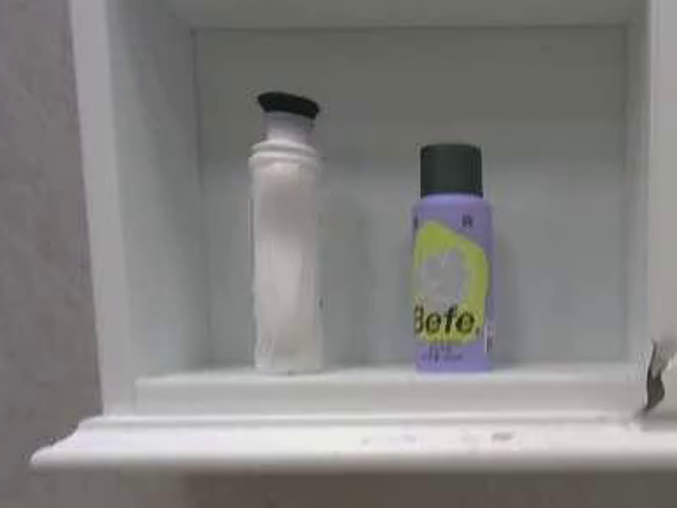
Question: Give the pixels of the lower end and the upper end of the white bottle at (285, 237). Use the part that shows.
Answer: (292, 371) and (279, 92)

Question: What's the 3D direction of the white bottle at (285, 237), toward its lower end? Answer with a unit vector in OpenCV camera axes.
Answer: x=0.02, y=1.00, z=-0.09

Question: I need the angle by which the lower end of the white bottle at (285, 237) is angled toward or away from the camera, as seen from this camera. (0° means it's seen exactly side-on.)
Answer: toward by 7 deg

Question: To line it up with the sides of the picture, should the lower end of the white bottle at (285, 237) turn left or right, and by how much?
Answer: turn it left by 3 deg

